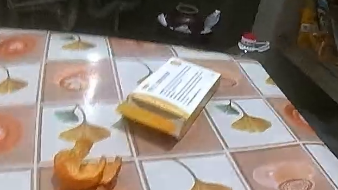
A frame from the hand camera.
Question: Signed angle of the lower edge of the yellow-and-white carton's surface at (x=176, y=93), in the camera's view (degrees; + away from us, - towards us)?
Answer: -57

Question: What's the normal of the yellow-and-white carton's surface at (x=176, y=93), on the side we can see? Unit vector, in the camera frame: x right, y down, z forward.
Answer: [0.16, -0.82, -0.54]

